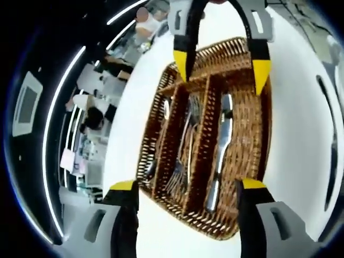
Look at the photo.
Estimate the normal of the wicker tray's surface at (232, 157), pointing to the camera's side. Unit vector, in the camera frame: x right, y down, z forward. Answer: (-0.68, -0.24, -0.70)
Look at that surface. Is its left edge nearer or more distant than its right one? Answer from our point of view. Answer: more distant
